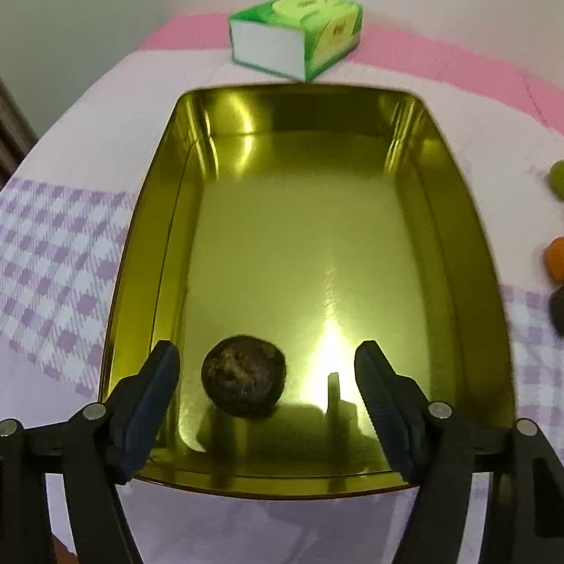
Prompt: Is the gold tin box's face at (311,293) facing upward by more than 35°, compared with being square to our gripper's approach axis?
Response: yep

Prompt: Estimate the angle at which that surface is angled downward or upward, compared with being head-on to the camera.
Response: 22° up

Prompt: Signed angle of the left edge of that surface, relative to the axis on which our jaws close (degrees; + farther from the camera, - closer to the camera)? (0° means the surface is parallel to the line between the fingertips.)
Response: 4

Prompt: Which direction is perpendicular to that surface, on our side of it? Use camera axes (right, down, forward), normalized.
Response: x=-0.01, y=-0.41, z=-0.91

